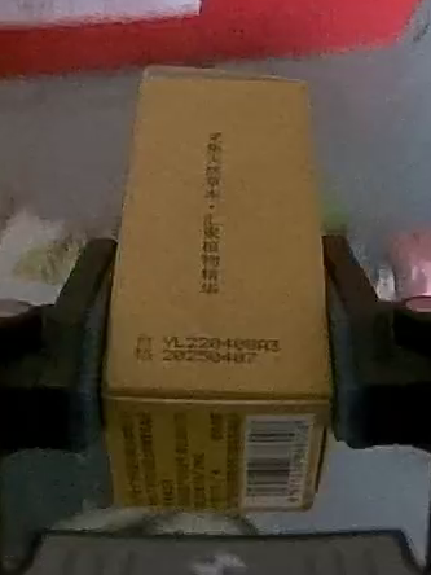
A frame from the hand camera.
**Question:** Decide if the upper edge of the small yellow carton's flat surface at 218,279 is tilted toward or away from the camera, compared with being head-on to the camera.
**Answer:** away

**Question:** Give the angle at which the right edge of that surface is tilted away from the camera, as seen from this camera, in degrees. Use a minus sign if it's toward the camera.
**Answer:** 2

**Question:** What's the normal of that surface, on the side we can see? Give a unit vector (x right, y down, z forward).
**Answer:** (0.02, -0.63, -0.78)

